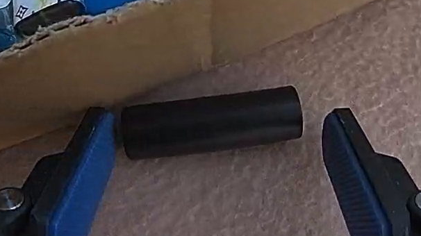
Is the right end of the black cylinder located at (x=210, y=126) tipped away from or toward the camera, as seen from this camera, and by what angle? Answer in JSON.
{"direction": "away", "degrees": 1}
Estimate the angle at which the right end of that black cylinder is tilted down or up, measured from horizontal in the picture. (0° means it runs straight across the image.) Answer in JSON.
{"direction": "up", "degrees": 9}
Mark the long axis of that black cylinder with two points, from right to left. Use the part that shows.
(x=302, y=110) and (x=118, y=138)
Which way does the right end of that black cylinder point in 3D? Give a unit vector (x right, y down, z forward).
x=0.99, y=-0.15, z=0.02
